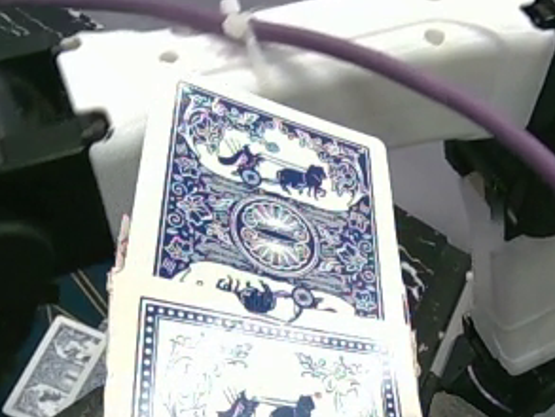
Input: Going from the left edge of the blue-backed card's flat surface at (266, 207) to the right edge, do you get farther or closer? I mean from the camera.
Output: Farther.
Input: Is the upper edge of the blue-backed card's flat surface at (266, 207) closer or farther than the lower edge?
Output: Farther.
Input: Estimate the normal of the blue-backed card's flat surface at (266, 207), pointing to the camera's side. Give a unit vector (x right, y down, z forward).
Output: (0.41, -0.63, -0.66)
